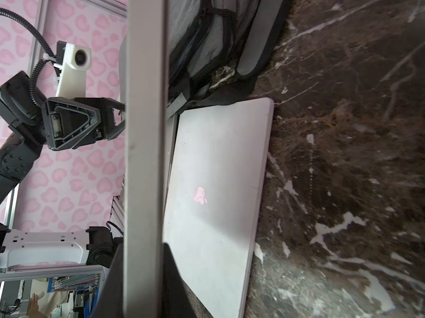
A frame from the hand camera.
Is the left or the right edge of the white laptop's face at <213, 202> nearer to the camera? Right
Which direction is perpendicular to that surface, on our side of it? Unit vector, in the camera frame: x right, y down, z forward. (-0.72, -0.12, -0.68)
